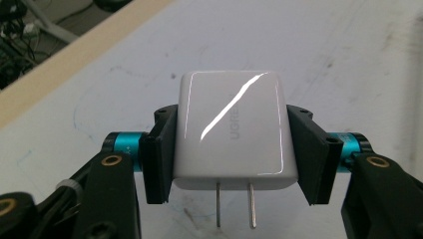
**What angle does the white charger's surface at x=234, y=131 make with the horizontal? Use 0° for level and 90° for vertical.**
6 degrees

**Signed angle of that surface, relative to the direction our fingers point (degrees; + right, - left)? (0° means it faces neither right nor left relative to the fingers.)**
-4

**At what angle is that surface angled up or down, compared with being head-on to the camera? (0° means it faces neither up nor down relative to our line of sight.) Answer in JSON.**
{"direction": "up", "degrees": 22}

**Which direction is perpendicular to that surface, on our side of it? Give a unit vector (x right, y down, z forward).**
x=-0.05, y=-0.43, z=-0.90

